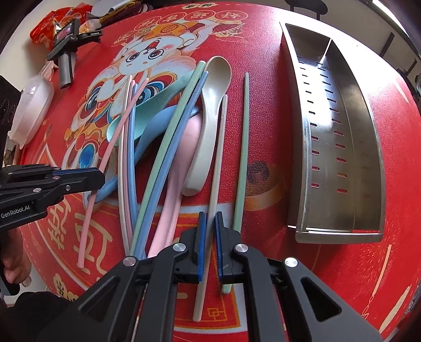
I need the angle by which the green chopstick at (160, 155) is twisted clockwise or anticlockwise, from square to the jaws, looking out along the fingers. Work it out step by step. Ends: upper (204, 61); lower (131, 255)
Axis, lower to upper (right, down, forward): x=0.32, y=-0.94, z=0.11
Fingers: x=-0.01, y=-0.23, z=0.97
Result: clockwise by 20°
